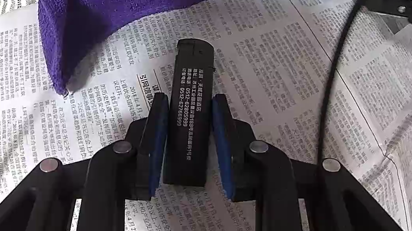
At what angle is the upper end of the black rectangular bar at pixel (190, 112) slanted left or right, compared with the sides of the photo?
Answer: 5 degrees right.
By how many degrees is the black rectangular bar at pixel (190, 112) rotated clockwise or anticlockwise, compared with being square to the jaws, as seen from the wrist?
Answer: 6 degrees clockwise.
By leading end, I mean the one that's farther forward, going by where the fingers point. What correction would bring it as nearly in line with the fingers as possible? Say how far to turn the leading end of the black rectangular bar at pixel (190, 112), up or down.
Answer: Turn it 48 degrees down.
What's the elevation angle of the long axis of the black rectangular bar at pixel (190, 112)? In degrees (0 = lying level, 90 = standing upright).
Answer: 5 degrees.
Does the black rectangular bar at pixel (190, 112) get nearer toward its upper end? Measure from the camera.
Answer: No.
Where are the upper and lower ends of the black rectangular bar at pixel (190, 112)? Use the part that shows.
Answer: (196, 38) and (184, 186)
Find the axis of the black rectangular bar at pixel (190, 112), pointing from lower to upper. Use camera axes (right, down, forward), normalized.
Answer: x=0.06, y=-0.98, z=0.16
